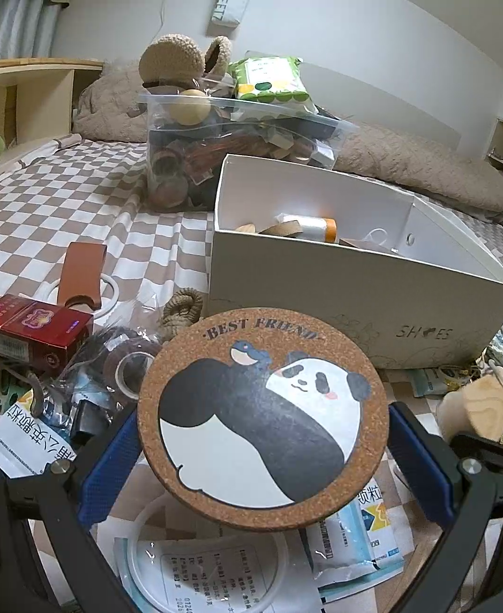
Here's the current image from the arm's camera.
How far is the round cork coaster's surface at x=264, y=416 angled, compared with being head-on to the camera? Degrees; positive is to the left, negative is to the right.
-3

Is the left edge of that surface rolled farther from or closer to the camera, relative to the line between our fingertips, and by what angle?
closer by 2 degrees

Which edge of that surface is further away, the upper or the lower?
upper

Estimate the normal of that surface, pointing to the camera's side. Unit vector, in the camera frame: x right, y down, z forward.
x=0.02, y=-0.71, z=-0.70

